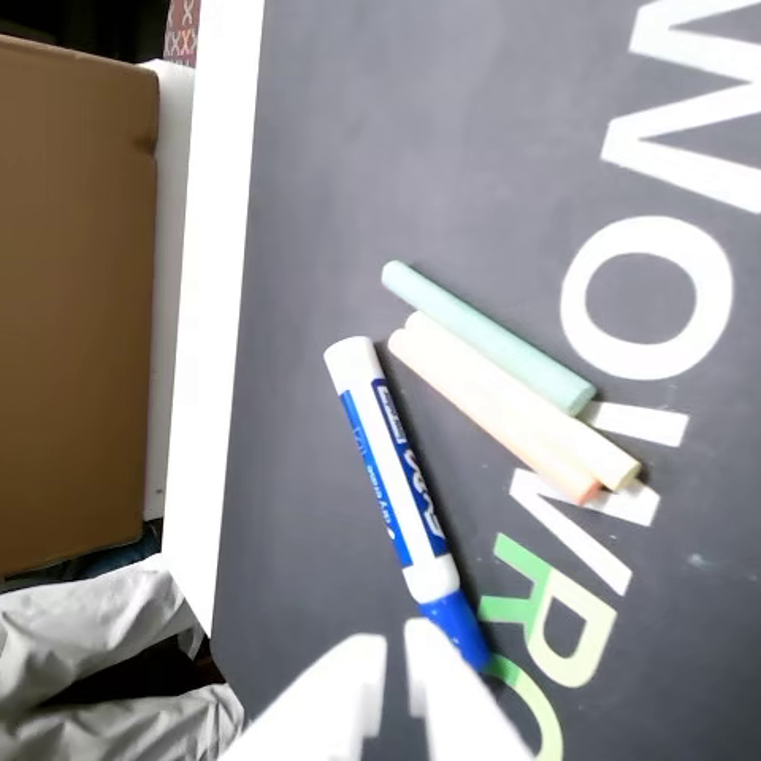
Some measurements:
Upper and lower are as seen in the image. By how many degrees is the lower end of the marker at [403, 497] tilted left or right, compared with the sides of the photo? right by 21 degrees
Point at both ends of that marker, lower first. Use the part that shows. [474, 677] and [342, 340]
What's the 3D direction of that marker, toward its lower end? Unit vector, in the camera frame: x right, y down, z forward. [0.36, 0.90, -0.26]
